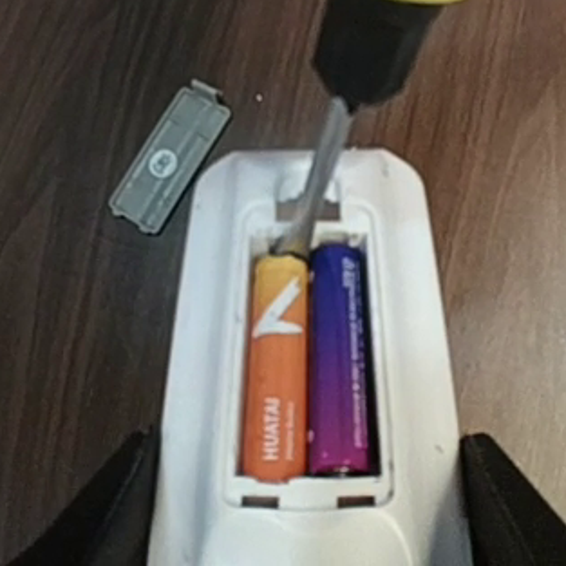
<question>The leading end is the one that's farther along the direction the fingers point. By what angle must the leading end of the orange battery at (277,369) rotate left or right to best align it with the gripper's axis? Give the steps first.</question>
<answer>Ends: upper (281,256); lower (273,481)
Axis, lower to upper (right, down, forward): (0.03, -0.83, 0.55)
Fingers: (0.04, -0.60, 0.80)
Result: 0°</answer>
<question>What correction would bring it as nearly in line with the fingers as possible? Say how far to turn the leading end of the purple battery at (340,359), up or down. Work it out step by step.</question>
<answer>Ends: upper (338,244); lower (340,474)
Axis, lower to upper (right, down, forward): (0.05, -0.84, 0.53)
Fingers: (0.04, -0.60, 0.80)
Result: Turn it down by 21°</answer>
